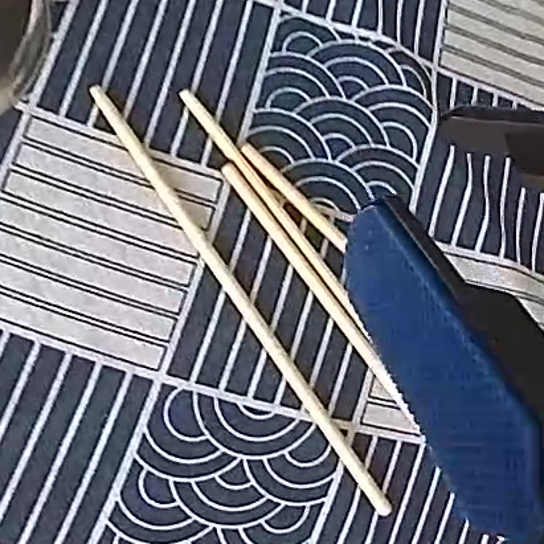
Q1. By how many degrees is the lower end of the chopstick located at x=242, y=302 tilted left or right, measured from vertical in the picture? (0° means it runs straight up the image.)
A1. Right by 35 degrees.

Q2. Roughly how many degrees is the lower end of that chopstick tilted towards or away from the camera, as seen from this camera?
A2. Away by 9 degrees.

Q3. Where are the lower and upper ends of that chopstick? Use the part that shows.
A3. x=388, y=513 and x=92, y=87

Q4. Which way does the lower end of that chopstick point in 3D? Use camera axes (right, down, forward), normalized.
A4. x=0.57, y=0.81, z=0.12

